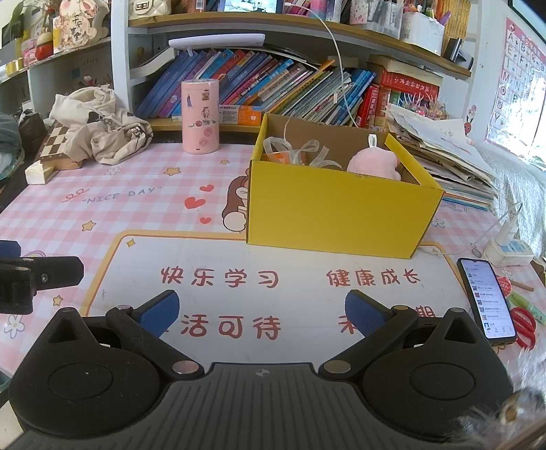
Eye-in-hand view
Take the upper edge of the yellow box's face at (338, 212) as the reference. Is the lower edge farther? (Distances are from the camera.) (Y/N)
Y

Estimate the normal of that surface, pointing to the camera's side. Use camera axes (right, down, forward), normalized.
(-0.04, 0.63, -0.78)

